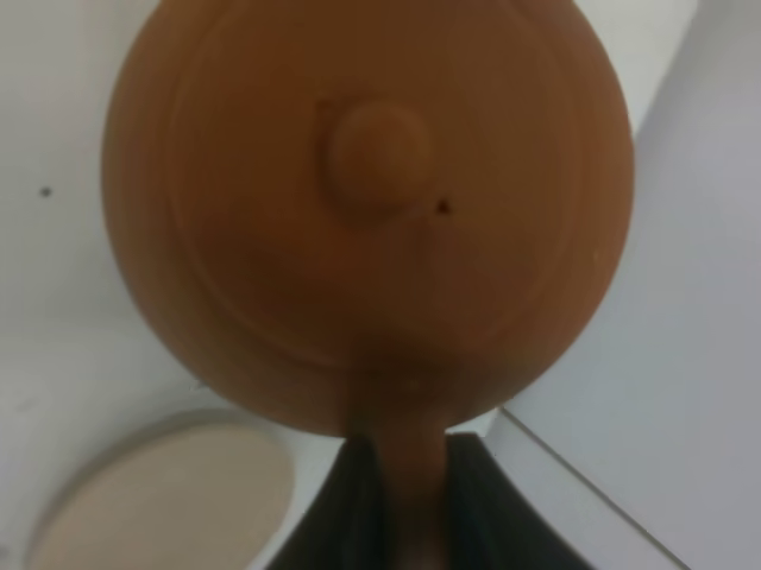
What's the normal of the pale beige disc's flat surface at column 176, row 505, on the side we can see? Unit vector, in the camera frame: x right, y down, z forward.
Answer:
[0.63, 0.44, -0.64]
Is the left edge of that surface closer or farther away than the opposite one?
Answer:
Closer.
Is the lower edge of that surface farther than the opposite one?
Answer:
Yes.
